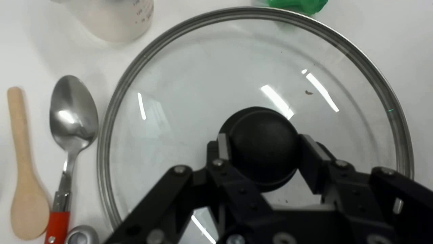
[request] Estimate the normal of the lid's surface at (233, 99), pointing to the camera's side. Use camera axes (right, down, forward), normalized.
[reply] [0.03, -0.22, -0.98]
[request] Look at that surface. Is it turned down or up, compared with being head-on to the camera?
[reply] up
